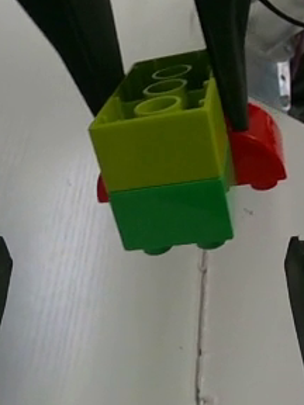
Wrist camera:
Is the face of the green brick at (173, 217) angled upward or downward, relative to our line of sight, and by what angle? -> downward by 31°
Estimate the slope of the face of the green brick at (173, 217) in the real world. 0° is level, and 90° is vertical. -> 62°
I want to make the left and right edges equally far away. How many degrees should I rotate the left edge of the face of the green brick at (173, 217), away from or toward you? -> turn it toward me by 7°
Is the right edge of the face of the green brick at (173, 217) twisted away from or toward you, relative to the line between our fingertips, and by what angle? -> toward me by 7°
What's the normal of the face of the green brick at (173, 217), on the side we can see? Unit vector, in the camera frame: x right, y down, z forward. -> [-0.14, 0.49, -0.86]
